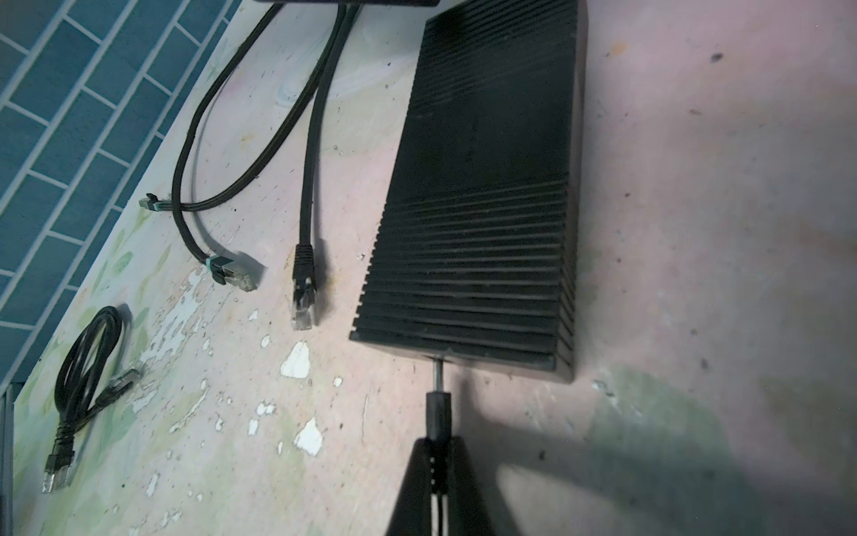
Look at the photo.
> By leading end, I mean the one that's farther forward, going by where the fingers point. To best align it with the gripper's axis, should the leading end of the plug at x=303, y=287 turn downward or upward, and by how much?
Turn it 37 degrees down.
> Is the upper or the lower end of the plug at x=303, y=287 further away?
Upper.
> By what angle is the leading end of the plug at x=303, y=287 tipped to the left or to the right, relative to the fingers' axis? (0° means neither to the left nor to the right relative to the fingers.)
13 degrees left.
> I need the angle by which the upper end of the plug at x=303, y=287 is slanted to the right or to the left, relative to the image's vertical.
0 degrees.
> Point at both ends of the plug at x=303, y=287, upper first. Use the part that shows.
x=303, y=244 and x=303, y=330
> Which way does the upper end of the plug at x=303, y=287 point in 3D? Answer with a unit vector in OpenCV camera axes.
x=-0.18, y=-0.87, z=0.47
